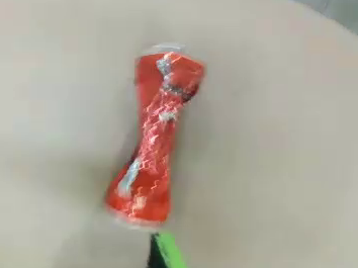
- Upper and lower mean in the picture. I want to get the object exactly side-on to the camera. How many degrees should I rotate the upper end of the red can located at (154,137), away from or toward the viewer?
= turn it away from the viewer by 4°
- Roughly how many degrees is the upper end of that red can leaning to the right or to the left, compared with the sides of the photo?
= to the right by 12°
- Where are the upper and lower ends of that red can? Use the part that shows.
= (170,50) and (135,223)
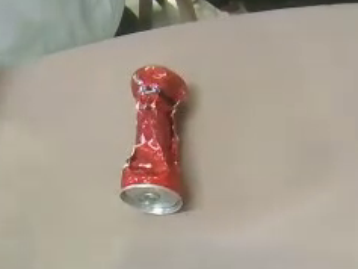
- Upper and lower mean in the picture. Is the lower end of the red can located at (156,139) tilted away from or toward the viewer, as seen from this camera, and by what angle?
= toward the viewer by 30°
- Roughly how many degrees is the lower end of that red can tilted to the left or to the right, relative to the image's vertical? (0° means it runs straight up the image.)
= to the left by 4°
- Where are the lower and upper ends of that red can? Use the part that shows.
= (149,212) and (160,66)
